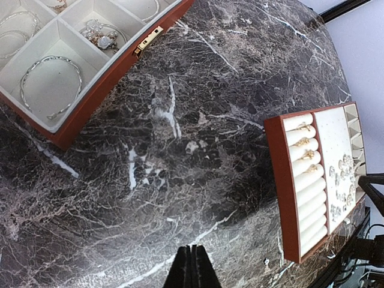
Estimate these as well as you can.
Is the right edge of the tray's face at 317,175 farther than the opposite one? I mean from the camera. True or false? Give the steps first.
Normal (right, down, forward): (0.38, -0.09, -0.92)
Result: true
